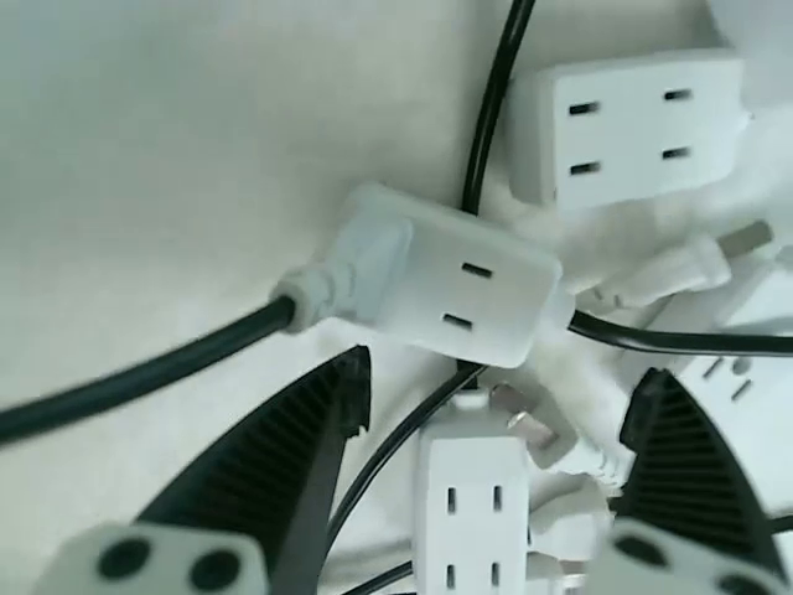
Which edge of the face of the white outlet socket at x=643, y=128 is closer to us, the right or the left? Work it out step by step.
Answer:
Normal (right, down, forward): [0.20, 0.26, -0.94]
Result: Left.
